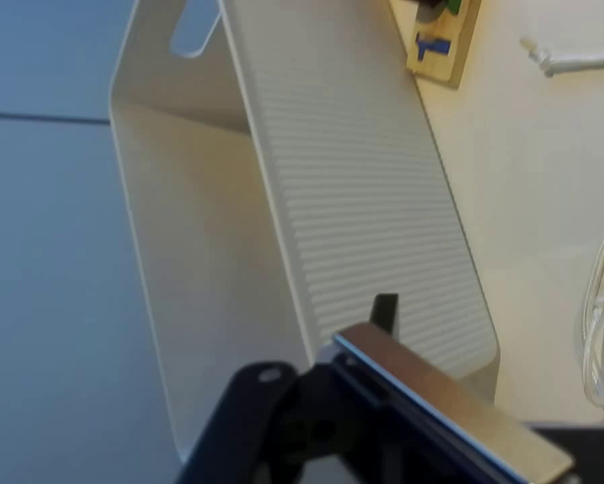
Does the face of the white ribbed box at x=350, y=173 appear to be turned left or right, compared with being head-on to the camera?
Right
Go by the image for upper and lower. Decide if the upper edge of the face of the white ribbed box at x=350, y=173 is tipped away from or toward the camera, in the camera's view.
Away from the camera
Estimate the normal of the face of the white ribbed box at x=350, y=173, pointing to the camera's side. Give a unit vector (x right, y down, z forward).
(0.49, -0.31, -0.81)
